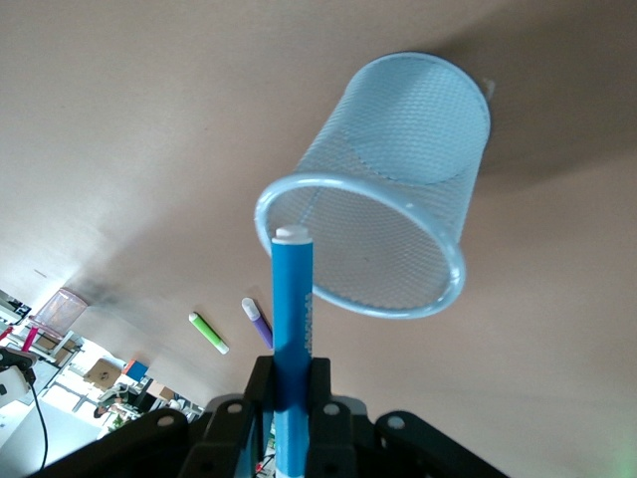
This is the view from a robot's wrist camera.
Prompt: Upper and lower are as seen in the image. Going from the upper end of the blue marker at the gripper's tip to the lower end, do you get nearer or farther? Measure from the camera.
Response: Farther

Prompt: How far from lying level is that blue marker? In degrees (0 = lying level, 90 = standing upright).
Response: 40 degrees

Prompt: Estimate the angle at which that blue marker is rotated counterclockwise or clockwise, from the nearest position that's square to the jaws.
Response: 2 degrees CW

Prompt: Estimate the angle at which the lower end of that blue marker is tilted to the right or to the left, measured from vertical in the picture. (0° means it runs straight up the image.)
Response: 1 degree left

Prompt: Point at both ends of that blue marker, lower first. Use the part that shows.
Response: (290, 477) and (293, 226)

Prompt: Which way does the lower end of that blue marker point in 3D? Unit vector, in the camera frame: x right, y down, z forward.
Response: [-0.03, 0.98, 0.18]

